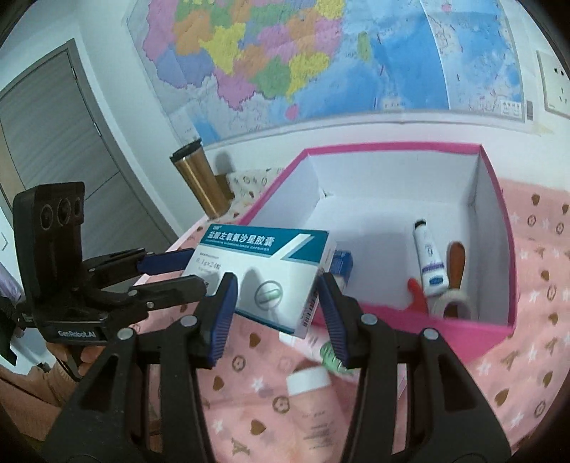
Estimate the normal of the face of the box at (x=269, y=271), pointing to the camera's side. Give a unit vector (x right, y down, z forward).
x=-0.44, y=-0.48, z=-0.76

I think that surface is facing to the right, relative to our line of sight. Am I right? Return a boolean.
False

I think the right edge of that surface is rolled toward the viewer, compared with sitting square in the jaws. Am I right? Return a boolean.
True

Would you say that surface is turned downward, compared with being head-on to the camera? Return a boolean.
False

